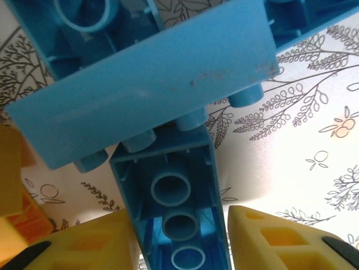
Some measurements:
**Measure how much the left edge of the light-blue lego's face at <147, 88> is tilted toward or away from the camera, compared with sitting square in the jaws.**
toward by 2°

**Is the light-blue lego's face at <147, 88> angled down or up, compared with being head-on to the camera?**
down

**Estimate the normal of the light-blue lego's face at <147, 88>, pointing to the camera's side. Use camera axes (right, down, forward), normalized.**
[0.03, 0.36, -0.93]

